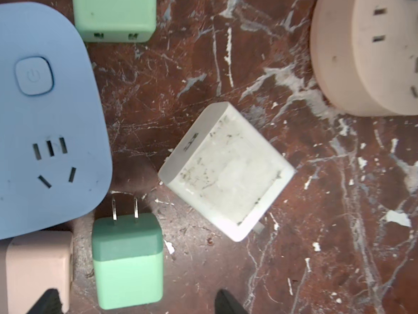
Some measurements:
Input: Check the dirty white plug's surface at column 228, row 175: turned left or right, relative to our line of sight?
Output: right
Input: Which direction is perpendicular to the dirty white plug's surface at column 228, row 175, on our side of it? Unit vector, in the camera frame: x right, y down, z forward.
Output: (0.40, 0.16, -0.90)
